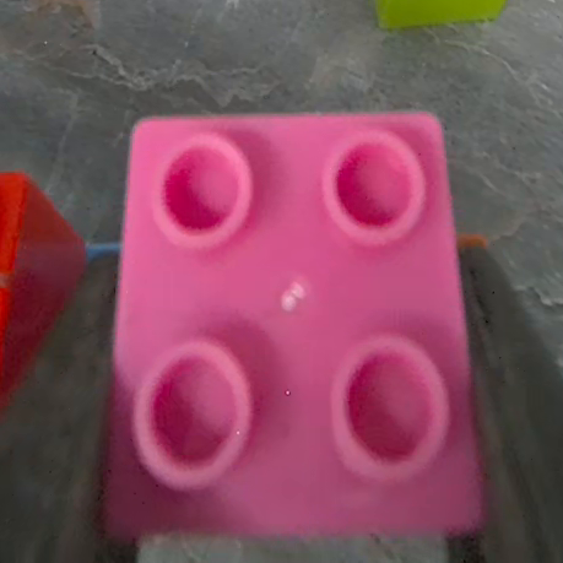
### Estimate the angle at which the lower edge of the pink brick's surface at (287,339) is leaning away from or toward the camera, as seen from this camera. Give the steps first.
Normal (right, down, forward): [-0.06, -0.14, -0.99]
Result: 5 degrees toward the camera

